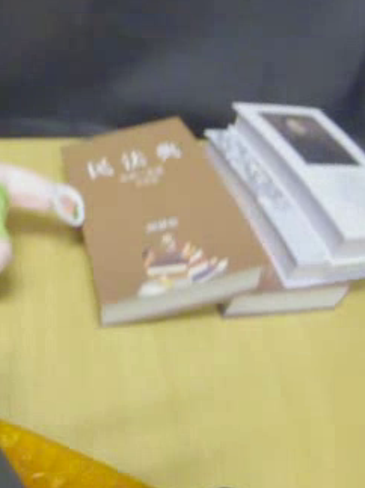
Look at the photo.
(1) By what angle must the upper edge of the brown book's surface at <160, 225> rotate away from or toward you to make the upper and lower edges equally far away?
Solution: turn it toward me by 44°
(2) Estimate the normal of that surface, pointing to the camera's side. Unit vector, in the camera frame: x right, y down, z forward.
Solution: [0.01, -0.67, -0.74]
